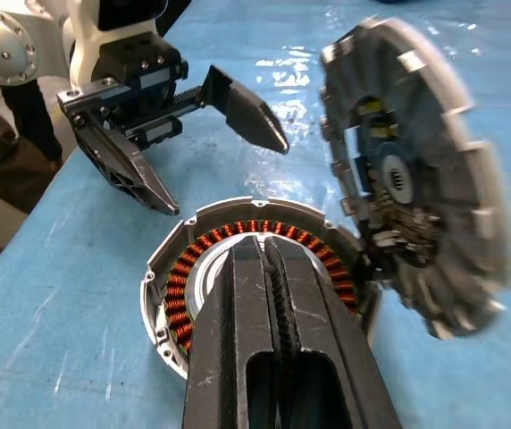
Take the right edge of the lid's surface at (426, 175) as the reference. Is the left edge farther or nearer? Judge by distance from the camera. Farther
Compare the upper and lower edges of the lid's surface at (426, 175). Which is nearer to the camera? The upper edge
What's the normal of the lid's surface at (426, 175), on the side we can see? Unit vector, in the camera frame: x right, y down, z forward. (-0.95, 0.30, -0.06)
